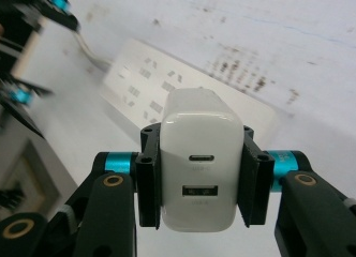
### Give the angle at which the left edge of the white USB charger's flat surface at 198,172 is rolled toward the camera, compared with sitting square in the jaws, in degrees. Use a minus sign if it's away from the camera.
0

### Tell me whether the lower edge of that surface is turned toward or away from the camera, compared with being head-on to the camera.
away from the camera

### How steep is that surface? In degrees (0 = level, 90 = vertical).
44°

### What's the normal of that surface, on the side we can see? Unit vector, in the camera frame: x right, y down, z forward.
x=0.04, y=0.30, z=-0.95

